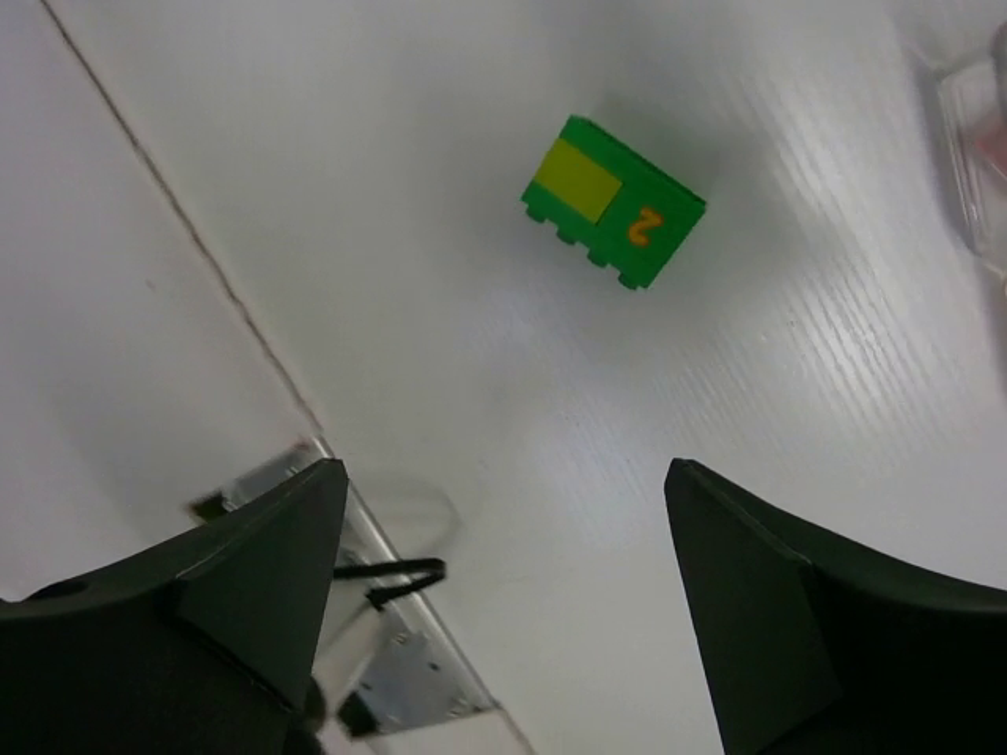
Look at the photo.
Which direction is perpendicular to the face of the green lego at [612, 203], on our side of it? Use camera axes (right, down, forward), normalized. (-0.33, 0.32, -0.89)
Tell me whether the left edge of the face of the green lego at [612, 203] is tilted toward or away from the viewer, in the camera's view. away
